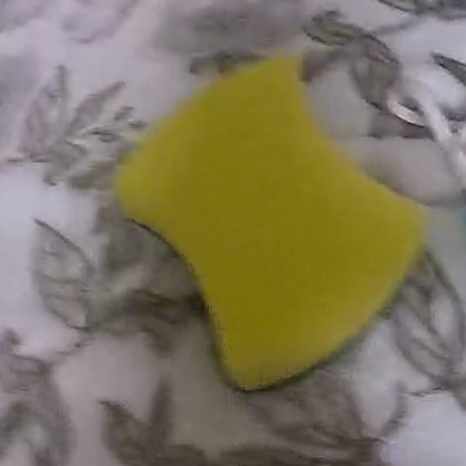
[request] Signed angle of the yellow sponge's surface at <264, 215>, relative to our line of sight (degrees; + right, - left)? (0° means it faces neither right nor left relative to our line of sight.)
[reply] -13
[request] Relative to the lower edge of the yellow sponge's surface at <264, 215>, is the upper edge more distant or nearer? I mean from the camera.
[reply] more distant
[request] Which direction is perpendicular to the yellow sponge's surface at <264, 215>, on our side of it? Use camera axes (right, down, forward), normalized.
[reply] x=-0.25, y=-0.36, z=-0.90
